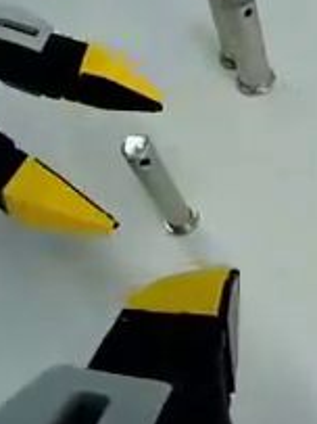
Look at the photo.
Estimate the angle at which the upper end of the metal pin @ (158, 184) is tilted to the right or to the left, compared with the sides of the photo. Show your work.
Ends: upper (129, 136); lower (189, 231)
Result: to the left by 32°
